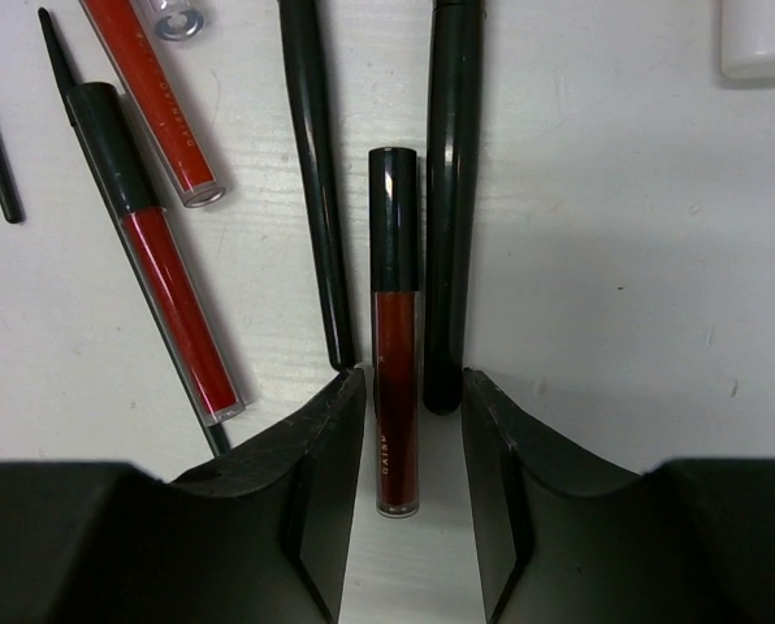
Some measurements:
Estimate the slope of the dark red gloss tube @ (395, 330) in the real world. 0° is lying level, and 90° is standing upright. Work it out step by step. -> Ends: upper (394, 148); lower (395, 517)
Axis, lower to upper (right, down, forward): x=-0.01, y=-0.99, z=-0.15
Up: x=-0.17, y=0.13, z=-0.98
Result: 1 degree
